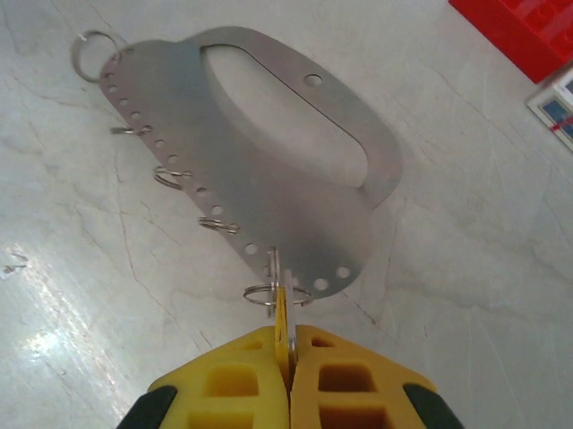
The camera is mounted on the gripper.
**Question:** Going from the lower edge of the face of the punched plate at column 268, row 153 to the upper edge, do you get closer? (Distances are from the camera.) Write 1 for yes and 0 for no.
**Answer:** 0

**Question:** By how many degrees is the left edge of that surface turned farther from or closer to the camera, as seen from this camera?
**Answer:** 0°

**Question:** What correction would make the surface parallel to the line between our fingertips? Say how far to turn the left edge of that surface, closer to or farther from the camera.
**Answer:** Turn it farther from the camera by 3°

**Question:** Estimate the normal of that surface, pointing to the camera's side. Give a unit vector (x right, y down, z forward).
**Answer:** [0.05, -0.18, -0.98]

